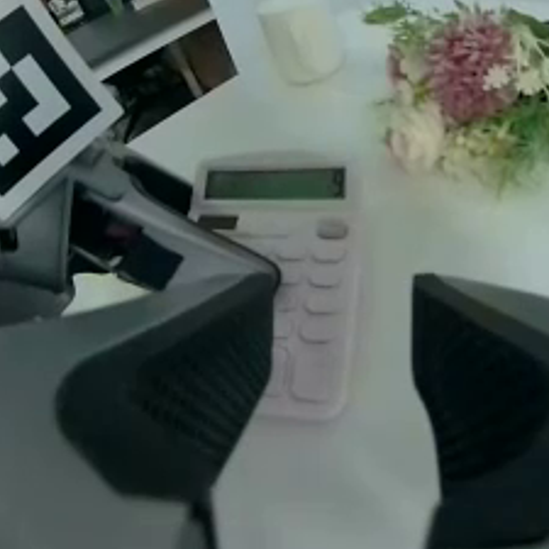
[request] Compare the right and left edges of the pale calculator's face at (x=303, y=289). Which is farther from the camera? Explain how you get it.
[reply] Normal (right, down, forward): (-0.25, -0.34, -0.91)
Result: Left.
